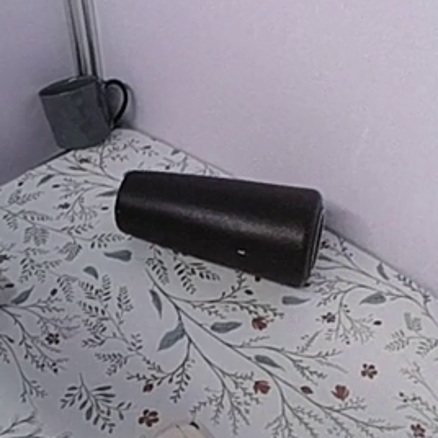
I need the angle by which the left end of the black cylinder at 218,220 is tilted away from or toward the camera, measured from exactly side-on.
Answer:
19° away.
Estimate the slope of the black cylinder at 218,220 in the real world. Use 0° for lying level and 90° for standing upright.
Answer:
6°.
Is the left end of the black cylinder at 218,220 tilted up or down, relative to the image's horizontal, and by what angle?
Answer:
12° up.
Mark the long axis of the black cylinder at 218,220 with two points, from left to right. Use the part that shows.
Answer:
116,200 and 319,242
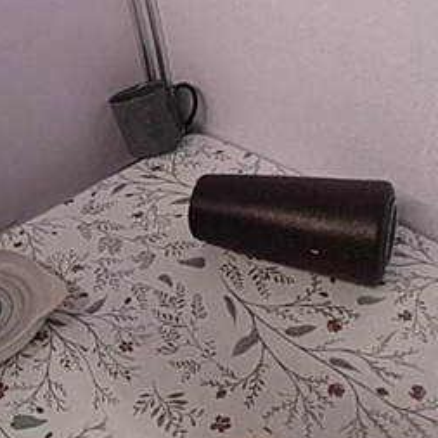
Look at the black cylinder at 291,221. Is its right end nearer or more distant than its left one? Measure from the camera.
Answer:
Nearer.
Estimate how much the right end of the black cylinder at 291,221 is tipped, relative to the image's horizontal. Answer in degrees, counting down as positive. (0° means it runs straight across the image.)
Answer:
9
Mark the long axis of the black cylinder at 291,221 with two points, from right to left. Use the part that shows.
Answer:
394,238 and 189,206
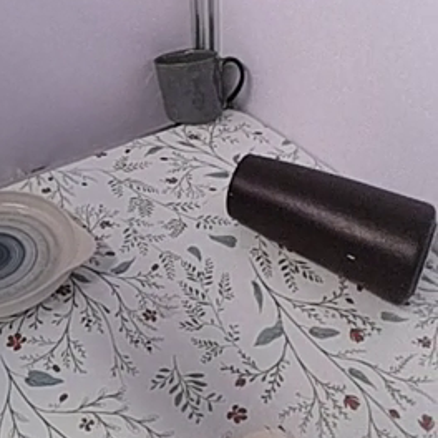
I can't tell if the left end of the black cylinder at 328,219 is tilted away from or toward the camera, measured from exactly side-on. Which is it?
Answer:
Away.
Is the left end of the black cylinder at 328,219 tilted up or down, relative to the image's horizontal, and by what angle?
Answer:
23° up.
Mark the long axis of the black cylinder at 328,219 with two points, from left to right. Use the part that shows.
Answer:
231,180 and 425,263
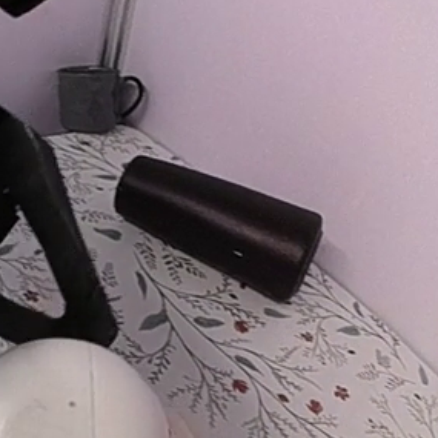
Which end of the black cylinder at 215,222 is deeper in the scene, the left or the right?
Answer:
Left.
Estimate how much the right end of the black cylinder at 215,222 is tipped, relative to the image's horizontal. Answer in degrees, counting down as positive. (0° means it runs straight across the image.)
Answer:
24
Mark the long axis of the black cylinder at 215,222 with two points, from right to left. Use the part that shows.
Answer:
309,265 and 120,182
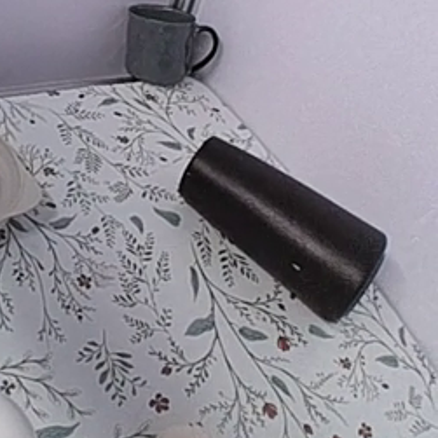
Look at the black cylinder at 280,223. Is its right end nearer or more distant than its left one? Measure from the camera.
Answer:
Nearer.
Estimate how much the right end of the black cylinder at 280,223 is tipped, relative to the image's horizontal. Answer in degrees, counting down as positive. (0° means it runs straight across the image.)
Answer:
37
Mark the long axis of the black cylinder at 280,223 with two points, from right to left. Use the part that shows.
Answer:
366,290 and 192,160
